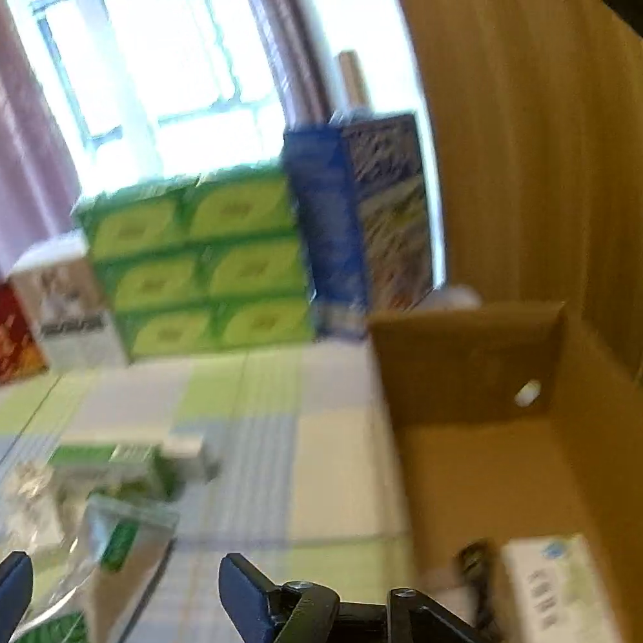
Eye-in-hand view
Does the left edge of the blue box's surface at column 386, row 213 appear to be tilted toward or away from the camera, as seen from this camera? toward
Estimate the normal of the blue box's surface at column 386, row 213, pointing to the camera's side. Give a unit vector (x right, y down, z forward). (0.81, 0.19, -0.56)
